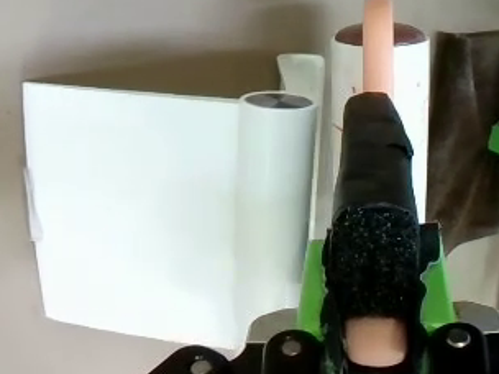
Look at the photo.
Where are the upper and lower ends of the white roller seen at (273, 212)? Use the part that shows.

(284, 93) and (264, 332)

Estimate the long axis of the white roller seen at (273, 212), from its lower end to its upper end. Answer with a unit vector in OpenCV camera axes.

x=0.07, y=-0.93, z=-0.35

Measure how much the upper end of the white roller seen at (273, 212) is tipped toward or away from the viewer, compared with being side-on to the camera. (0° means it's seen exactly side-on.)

24 deg toward

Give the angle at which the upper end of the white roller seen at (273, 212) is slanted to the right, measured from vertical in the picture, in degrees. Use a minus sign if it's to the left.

5

